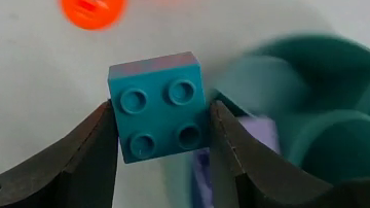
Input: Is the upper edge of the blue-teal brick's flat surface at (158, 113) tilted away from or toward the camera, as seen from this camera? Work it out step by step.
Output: Normal (right, down, forward): [0.14, 0.31, -0.94]
Result: Toward
